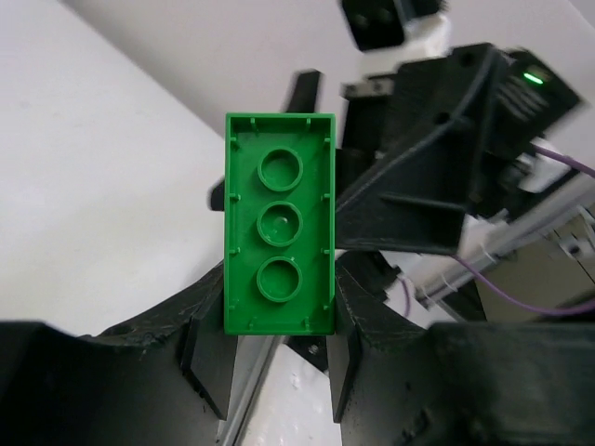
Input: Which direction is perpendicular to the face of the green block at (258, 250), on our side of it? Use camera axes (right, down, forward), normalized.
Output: [0.07, -0.01, -1.00]
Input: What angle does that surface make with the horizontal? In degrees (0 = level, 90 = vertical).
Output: 57 degrees
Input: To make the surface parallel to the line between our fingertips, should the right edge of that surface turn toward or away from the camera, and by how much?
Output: turn it 5 degrees toward the camera
